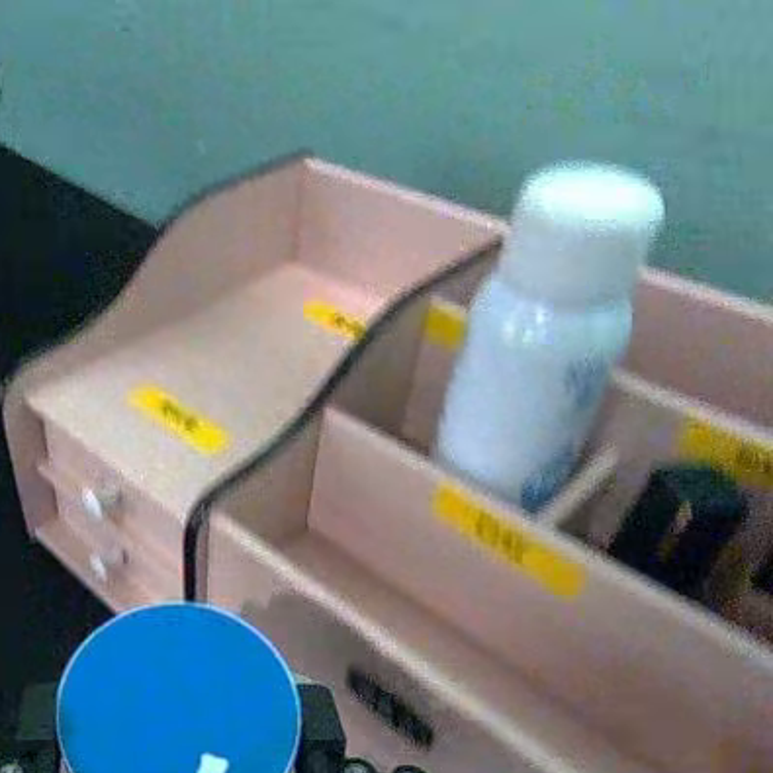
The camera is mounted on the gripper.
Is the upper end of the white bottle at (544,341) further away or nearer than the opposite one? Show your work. Ends: upper (603,165); lower (491,499)
Axis, lower to upper (right, down, forward): (0.16, -0.86, -0.49)
Result: Nearer
